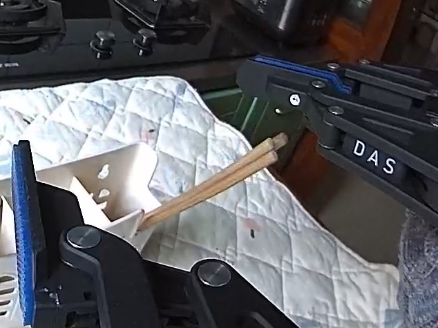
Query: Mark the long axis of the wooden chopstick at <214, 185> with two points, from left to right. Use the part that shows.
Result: <136, 226> and <288, 139>
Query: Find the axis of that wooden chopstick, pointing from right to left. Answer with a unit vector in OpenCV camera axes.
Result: (-0.74, 0.43, 0.51)
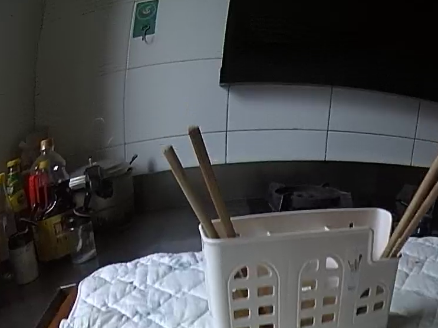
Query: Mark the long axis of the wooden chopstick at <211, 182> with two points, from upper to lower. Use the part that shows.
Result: <192, 126> and <232, 238>
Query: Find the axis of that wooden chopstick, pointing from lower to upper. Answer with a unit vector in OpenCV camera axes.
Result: (-0.29, -0.82, -0.49)
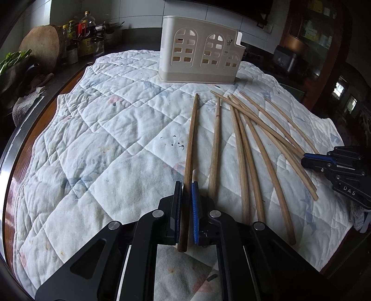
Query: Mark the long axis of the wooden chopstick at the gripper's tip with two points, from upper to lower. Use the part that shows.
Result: <195, 93> and <180, 251>
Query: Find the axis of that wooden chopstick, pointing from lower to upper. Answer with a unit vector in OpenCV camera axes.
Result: (0.09, -0.76, 0.64)
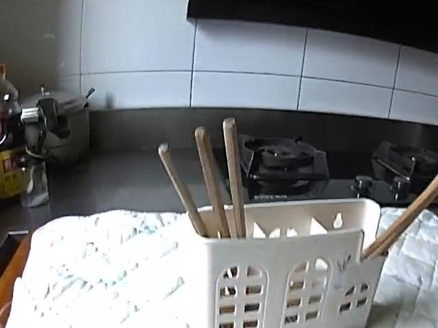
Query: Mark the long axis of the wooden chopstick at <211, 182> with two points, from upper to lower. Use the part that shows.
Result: <198, 127> and <226, 238>
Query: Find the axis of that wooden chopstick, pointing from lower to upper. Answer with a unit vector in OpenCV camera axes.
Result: (-0.17, -0.75, -0.64)
